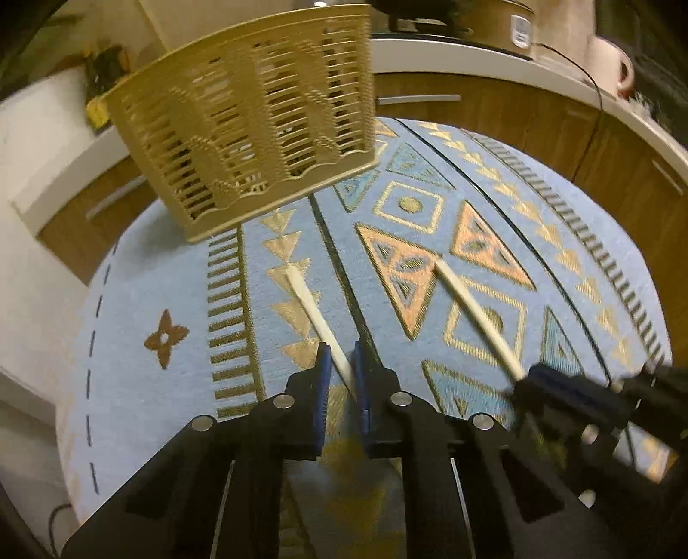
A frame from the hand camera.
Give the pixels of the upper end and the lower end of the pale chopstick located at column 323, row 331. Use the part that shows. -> column 288, row 266 and column 361, row 395
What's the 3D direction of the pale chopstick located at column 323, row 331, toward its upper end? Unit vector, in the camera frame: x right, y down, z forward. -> [-0.48, -0.69, 0.55]
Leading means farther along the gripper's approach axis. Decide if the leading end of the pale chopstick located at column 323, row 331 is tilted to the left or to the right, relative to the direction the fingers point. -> Left.
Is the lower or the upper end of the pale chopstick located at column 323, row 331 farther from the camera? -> Upper.
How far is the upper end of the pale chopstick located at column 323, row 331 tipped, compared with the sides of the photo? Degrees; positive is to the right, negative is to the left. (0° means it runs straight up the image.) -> -29
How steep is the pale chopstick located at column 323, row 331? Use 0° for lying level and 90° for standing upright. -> 0°.
